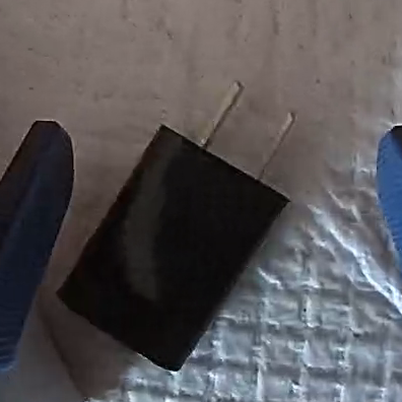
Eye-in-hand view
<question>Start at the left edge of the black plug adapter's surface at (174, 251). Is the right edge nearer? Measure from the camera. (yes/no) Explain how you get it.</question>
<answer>Normal (right, down, forward): x=-0.12, y=-0.02, z=-0.99
Result: yes</answer>
